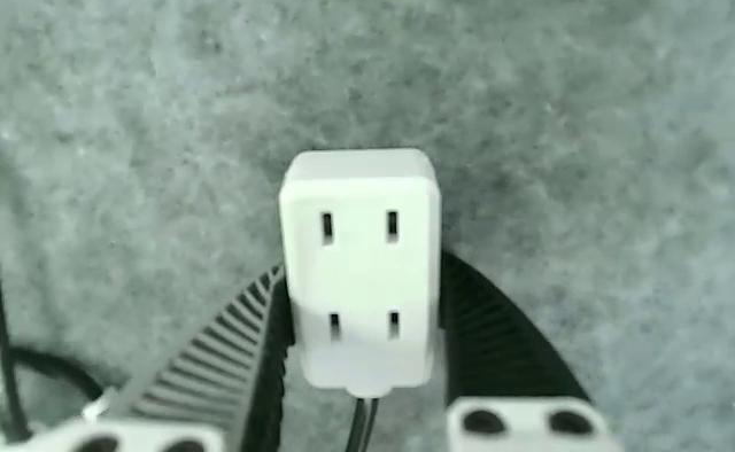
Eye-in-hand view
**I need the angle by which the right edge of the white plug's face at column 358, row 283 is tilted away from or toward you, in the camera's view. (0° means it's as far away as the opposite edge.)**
Toward me by 4 degrees.

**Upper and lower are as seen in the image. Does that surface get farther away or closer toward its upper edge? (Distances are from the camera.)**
Closer.

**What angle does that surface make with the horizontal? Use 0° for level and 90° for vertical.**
3 degrees.

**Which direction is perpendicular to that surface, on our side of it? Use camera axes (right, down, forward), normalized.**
x=-0.04, y=0.47, z=-0.88

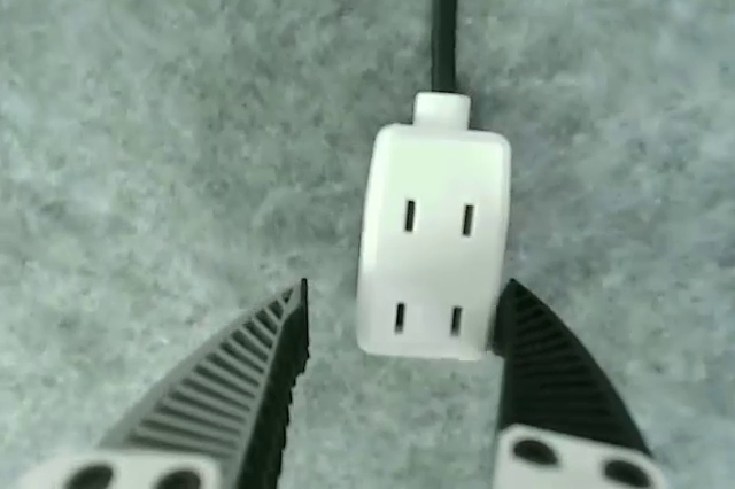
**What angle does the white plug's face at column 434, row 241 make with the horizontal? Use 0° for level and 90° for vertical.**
8 degrees.

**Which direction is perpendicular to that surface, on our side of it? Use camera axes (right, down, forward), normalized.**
x=0.01, y=0.21, z=-0.98

